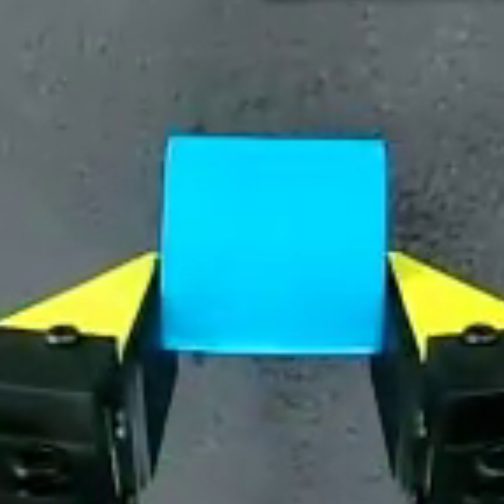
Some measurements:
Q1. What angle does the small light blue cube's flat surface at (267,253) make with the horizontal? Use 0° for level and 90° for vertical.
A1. 7°.

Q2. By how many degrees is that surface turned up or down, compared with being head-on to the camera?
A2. 6° up.

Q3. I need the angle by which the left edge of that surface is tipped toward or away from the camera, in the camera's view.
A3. 0°.

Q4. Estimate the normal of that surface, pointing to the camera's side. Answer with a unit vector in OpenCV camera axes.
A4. (-0.03, -0.10, -0.99)

